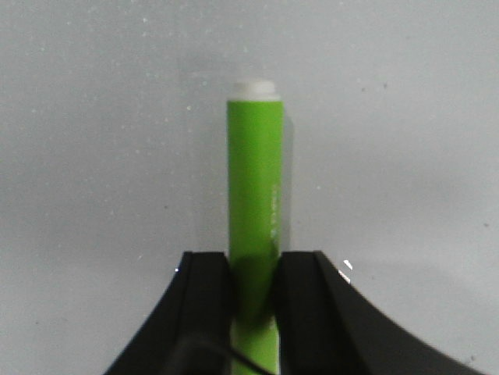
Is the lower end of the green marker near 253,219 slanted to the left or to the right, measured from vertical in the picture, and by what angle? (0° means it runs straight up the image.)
1 degree left
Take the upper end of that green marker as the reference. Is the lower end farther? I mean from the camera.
Yes
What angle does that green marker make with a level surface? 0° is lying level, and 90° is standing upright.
2 degrees
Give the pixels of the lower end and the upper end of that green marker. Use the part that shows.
250,371 and 255,80
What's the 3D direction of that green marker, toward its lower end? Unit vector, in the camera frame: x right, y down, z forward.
(-0.01, 0.96, 0.27)
